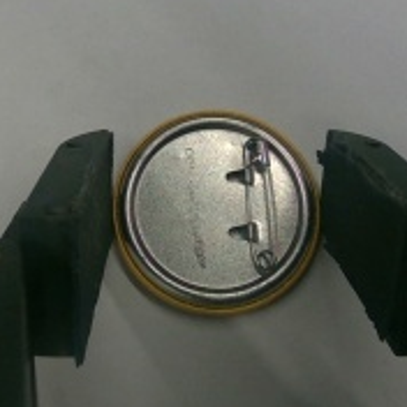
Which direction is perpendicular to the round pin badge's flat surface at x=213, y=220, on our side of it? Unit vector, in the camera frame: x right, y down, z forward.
(0.03, -0.24, -0.97)
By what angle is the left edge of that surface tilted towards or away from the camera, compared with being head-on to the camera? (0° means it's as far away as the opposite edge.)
3 degrees towards.
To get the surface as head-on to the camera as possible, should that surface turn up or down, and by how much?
Turn it 12 degrees down.
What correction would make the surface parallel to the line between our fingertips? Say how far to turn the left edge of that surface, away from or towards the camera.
Turn it 2 degrees towards the camera.
